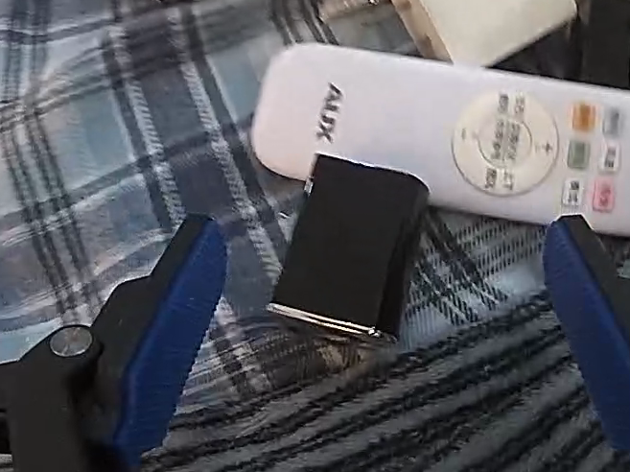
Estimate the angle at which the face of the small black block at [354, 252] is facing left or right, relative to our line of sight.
Left by 5°.
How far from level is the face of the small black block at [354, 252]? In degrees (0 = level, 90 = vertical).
2°.
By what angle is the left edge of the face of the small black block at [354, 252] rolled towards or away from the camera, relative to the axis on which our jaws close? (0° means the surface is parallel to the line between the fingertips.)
Away by 3°.
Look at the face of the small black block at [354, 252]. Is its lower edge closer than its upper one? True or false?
True.
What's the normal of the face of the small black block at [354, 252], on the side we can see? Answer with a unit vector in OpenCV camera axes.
x=-0.15, y=-0.29, z=-0.95
